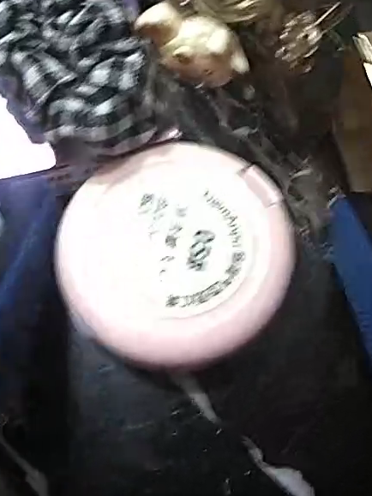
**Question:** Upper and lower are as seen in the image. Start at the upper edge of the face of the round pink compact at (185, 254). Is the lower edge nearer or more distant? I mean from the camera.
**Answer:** Nearer

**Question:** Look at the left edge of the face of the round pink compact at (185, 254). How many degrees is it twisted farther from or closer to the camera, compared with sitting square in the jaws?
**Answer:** Farther by 1°

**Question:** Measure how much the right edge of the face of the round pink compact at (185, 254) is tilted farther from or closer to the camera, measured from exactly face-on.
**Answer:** Closer by 1°

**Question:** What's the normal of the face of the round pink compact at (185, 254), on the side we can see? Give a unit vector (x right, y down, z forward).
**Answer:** x=-0.02, y=-0.26, z=-0.97

